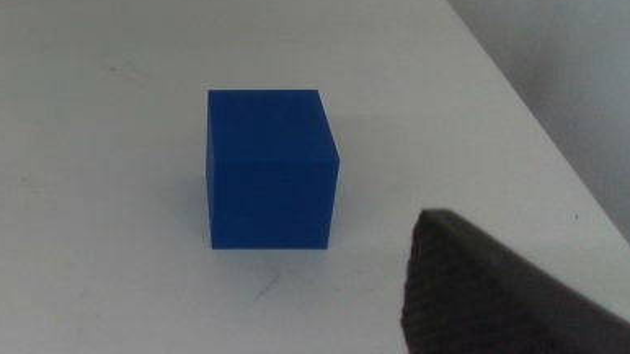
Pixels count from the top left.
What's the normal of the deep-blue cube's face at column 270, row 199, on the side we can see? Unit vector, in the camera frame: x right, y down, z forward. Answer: x=0.15, y=0.67, z=-0.73
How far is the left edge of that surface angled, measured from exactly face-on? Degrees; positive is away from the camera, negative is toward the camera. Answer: -8
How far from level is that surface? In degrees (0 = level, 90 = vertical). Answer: 88 deg.
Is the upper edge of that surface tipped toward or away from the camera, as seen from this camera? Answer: Toward.
